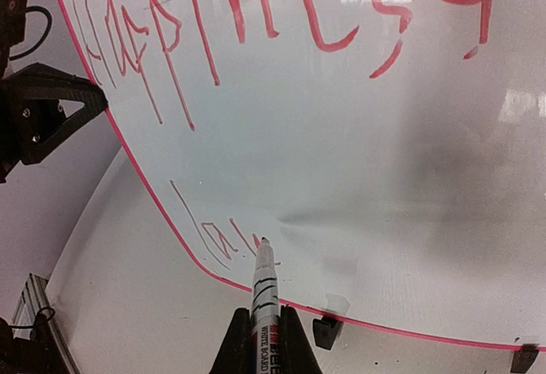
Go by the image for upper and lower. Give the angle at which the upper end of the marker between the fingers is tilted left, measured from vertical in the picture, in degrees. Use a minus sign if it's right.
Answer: 0
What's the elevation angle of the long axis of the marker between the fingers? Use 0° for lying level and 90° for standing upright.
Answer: 39 degrees
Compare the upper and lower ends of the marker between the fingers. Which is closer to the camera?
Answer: lower
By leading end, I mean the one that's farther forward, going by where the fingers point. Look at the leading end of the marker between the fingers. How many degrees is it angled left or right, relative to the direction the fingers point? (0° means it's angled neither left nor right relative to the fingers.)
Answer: 0 degrees
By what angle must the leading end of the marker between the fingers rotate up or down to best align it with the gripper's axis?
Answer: turn it 14 degrees up
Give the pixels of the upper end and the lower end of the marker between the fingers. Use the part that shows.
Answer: (265, 237) and (265, 373)
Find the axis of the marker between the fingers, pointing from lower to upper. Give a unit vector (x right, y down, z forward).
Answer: [-0.03, -0.28, 0.96]
